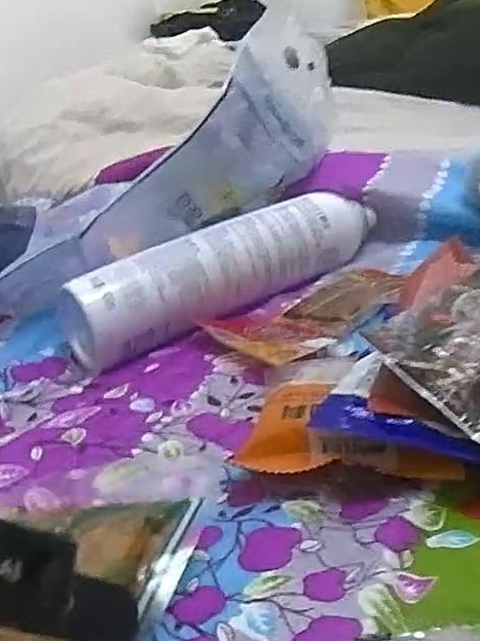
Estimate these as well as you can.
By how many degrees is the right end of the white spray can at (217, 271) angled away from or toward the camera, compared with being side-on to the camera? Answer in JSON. {"direction": "away", "degrees": 30}
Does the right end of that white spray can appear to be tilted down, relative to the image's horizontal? no
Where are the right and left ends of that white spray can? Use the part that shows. (372, 210) and (67, 342)
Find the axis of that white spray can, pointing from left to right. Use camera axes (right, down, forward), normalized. x=0.80, y=-0.37, z=0.48
